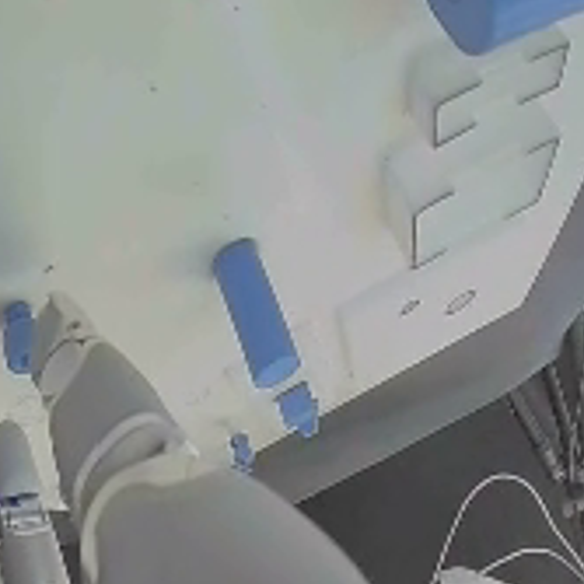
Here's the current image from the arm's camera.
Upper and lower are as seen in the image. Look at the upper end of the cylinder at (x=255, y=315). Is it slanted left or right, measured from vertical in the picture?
left
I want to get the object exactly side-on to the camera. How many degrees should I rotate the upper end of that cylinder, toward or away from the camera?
turn it toward the camera by 31 deg
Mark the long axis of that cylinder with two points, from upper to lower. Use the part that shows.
(x=230, y=246) and (x=279, y=383)
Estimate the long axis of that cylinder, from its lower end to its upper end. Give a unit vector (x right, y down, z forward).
(-0.38, -0.77, 0.51)
